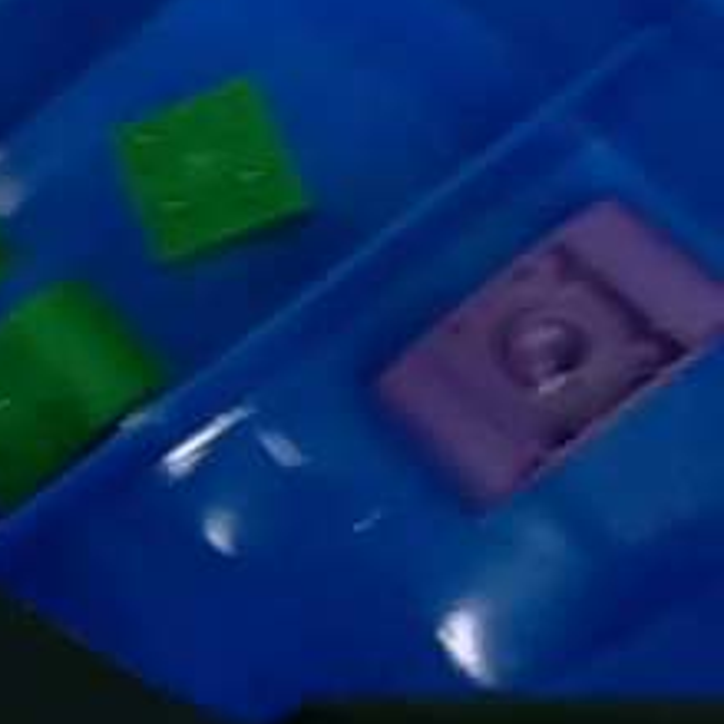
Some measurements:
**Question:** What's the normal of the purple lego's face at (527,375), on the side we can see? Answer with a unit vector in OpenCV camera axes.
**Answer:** x=-0.07, y=-0.22, z=-0.97

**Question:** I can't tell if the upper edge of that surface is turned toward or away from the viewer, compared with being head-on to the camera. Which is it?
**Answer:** Away

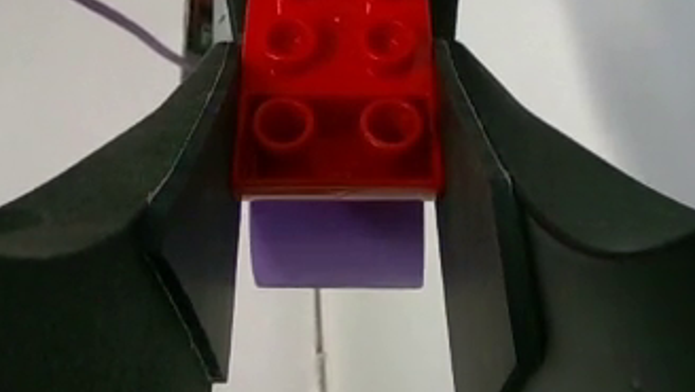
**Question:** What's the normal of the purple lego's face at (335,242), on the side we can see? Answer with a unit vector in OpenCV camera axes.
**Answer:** x=0.05, y=0.76, z=-0.64

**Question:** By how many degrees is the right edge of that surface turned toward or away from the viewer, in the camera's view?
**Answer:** 4° away

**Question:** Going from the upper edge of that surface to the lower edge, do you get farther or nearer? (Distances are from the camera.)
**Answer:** Farther

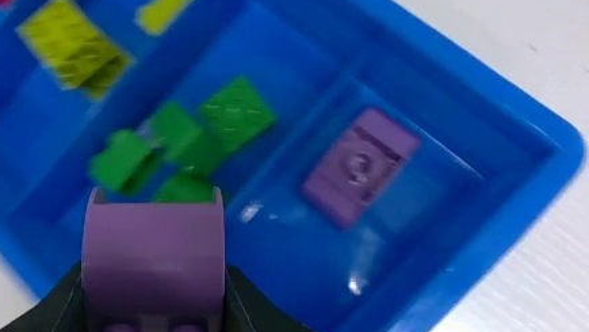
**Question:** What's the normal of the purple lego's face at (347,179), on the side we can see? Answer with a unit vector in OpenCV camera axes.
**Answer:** x=-0.09, y=-0.26, z=-0.96

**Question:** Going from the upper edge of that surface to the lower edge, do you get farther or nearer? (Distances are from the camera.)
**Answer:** Nearer

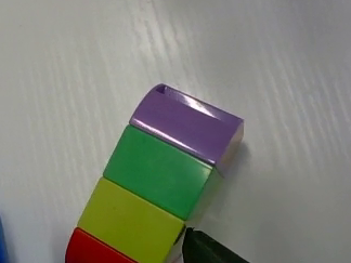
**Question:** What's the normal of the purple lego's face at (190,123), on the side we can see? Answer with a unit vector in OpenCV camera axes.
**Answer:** x=0.06, y=-0.50, z=-0.87

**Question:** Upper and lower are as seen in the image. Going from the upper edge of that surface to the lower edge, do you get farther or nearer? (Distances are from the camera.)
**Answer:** Nearer

